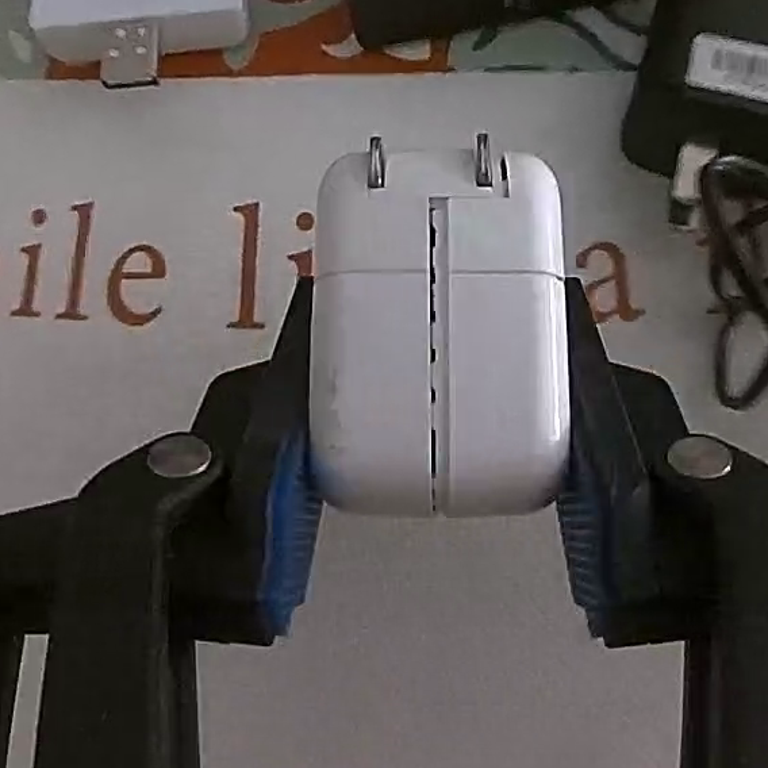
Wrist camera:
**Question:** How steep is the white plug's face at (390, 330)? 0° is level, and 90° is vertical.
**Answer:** 2°

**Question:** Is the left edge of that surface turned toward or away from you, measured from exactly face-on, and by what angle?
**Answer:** Away by 4°

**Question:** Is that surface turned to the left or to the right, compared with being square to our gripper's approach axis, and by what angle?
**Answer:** Left by 3°

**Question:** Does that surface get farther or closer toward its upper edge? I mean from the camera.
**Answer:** Farther

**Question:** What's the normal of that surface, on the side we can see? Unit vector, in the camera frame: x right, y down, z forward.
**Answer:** [-0.08, -0.15, -0.99]

